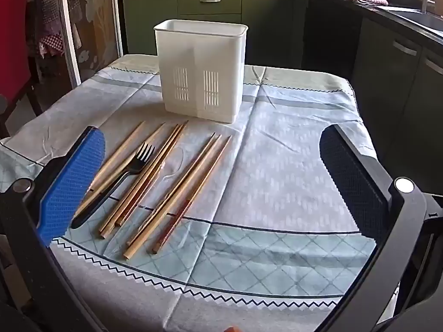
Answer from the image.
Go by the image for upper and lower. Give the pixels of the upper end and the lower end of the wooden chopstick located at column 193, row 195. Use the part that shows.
column 231, row 135 and column 153, row 252
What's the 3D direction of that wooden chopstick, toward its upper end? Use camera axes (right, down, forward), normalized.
x=0.38, y=-0.65, z=0.66
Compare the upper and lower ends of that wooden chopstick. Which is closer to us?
Lower.
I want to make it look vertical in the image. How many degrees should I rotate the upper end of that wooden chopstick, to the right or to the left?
Turn it left by 34 degrees.
